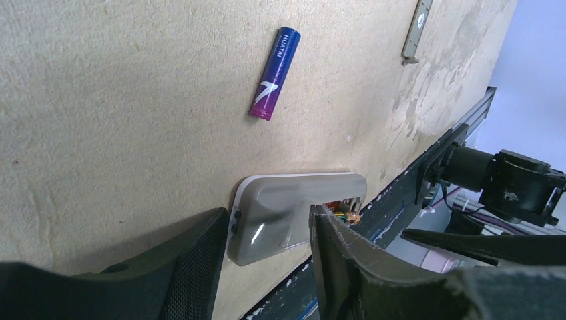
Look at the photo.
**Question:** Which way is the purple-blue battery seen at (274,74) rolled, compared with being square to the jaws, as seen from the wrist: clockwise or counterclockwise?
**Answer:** Clockwise

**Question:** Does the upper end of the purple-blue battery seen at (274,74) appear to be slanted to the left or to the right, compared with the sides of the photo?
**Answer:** To the right

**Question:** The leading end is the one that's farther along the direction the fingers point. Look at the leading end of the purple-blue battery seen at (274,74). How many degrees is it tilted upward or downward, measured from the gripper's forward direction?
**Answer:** 47° upward

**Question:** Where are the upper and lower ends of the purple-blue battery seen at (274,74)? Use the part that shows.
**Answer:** (291,28) and (259,117)

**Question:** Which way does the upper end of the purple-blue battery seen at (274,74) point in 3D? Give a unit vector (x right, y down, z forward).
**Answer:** x=0.34, y=-0.94, z=-0.08

